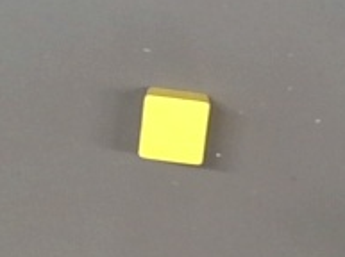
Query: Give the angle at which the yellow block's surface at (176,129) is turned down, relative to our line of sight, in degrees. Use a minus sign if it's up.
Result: 12
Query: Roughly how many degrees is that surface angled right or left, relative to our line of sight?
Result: left by 4 degrees
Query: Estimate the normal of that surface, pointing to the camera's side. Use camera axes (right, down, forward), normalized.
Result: [-0.08, 0.20, -0.98]
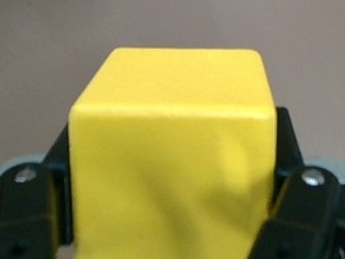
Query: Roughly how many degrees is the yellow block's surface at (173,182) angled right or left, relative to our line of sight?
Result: left by 4 degrees
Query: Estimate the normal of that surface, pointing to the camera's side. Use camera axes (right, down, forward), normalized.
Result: [-0.07, 0.37, -0.92]
